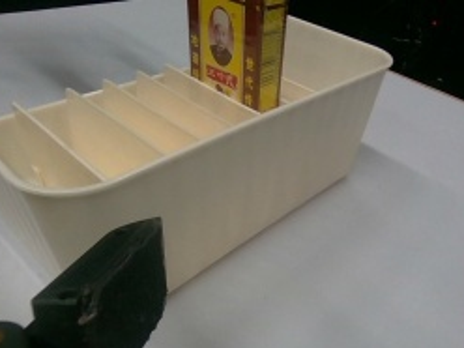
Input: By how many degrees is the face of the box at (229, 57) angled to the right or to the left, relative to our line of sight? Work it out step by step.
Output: Normal (right, down, forward): x=-0.70, y=0.40, z=-0.59
Result: 47 degrees left
